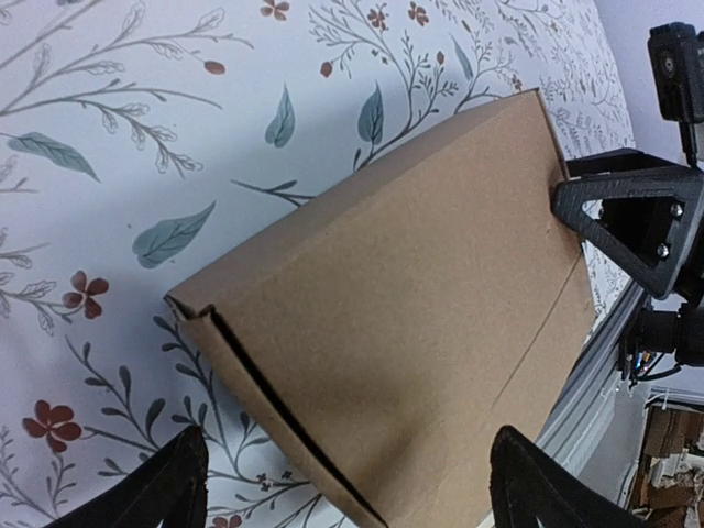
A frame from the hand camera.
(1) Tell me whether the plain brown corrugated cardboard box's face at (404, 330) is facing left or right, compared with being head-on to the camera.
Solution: Right.
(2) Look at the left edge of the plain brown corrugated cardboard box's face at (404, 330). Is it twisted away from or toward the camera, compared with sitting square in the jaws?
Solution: Toward the camera.
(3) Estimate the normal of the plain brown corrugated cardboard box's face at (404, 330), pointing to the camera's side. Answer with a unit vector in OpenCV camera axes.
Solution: (0.57, -0.04, -0.82)
